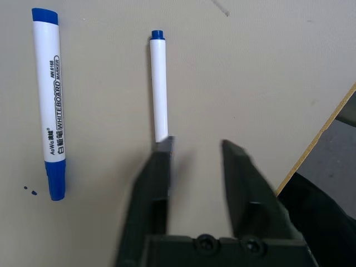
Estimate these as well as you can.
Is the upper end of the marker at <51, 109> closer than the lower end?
yep
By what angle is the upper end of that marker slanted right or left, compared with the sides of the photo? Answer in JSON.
{"direction": "left", "degrees": 3}
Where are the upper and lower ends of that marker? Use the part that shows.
<45, 9> and <57, 200>
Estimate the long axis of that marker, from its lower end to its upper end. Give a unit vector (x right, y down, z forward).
(0.09, -0.96, -0.25)
